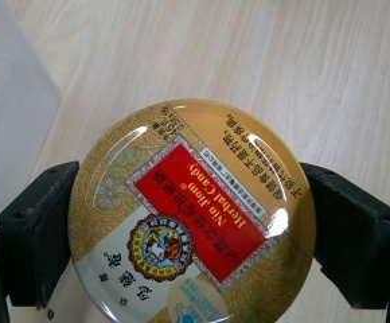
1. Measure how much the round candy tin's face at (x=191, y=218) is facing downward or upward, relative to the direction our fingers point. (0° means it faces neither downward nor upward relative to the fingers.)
23° up
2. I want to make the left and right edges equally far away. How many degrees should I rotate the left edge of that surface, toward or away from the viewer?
turn it 6° away from the viewer
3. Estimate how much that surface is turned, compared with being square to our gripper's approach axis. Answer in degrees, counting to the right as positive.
0
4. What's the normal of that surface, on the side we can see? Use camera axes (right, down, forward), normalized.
x=0.11, y=-0.10, z=-0.99
